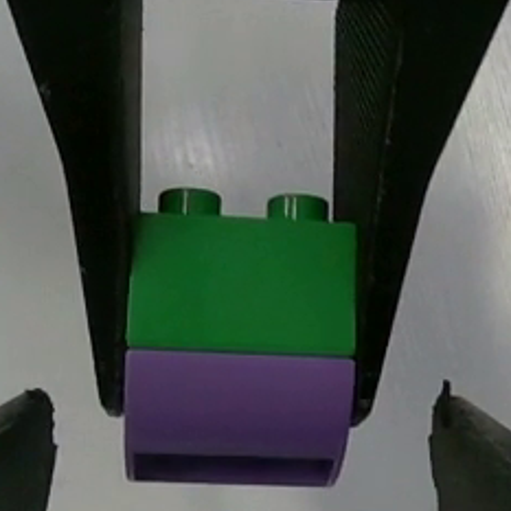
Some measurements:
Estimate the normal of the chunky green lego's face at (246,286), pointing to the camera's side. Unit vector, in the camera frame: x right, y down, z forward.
[0.09, -0.20, -0.98]

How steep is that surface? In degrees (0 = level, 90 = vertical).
23 deg

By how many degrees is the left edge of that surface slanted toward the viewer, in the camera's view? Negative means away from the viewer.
5

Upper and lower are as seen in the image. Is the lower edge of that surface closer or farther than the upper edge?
Closer

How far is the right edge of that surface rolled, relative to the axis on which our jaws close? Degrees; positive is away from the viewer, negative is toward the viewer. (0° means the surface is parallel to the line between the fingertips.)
7

